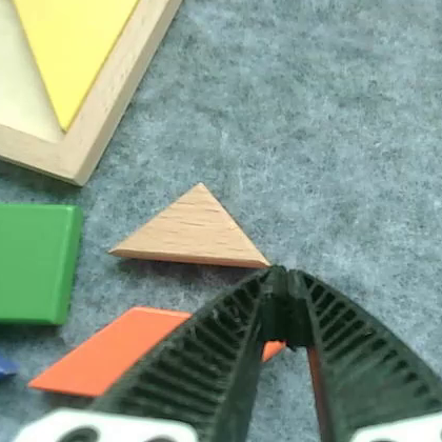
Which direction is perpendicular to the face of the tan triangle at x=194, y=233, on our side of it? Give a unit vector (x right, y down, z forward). [-0.13, -0.23, -0.96]
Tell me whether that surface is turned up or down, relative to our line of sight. Up
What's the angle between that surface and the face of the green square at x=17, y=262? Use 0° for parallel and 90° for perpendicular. 1°
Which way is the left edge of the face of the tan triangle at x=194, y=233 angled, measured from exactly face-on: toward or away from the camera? Away from the camera
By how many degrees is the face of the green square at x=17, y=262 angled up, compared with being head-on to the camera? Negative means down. 12
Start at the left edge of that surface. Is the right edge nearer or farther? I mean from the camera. Nearer
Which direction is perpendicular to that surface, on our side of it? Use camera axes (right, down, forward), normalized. [-0.12, -0.25, -0.96]
